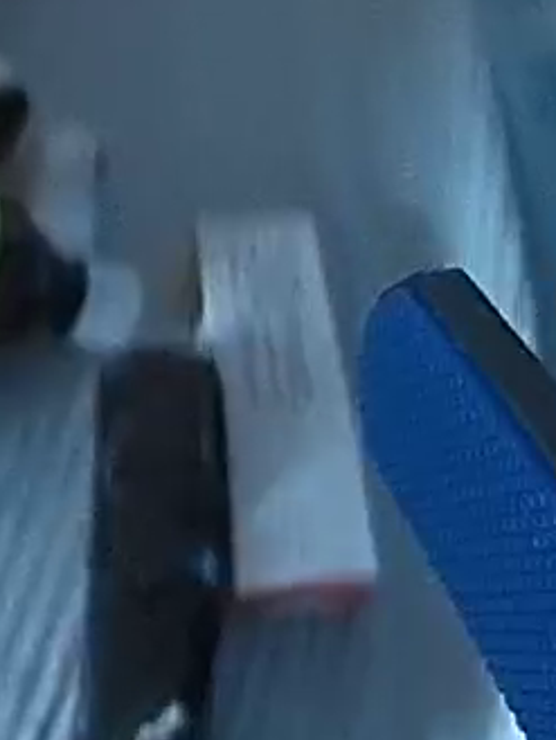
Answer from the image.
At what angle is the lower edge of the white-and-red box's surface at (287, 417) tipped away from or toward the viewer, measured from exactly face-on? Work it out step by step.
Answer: Normal (right, down, forward): [0.18, -0.56, -0.81]
Result: Toward by 33°.
